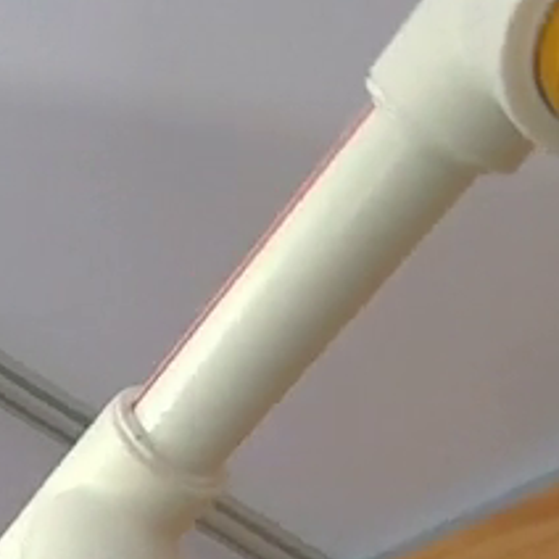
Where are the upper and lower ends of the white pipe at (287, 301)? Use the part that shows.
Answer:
(429, 133) and (157, 455)
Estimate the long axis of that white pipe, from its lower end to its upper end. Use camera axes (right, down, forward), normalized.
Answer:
[0.60, -0.74, -0.31]
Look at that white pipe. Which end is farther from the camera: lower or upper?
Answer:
lower
